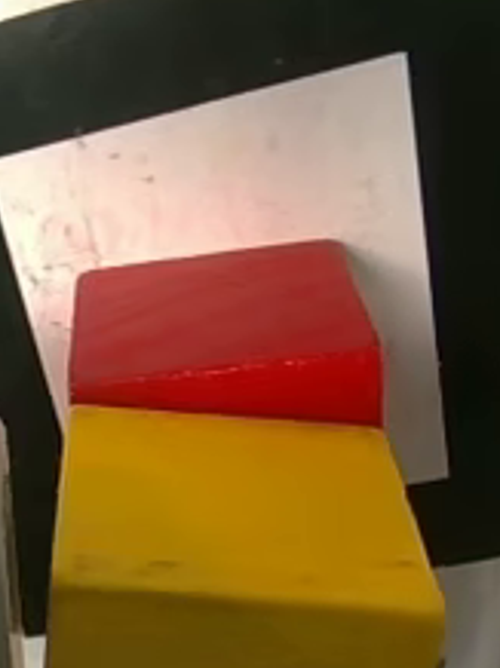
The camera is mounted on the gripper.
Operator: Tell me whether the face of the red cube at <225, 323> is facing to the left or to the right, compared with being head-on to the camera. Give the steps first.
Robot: Normal (right, down, forward): (-0.08, -0.91, -0.42)
Result: to the left
